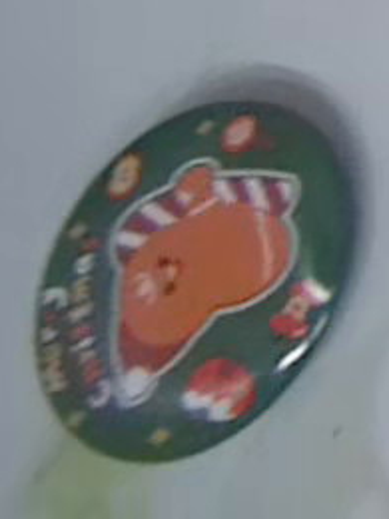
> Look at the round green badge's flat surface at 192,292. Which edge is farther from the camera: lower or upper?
lower
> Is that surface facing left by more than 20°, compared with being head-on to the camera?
yes
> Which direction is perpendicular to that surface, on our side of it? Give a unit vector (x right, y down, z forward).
[-0.68, 0.15, -0.72]
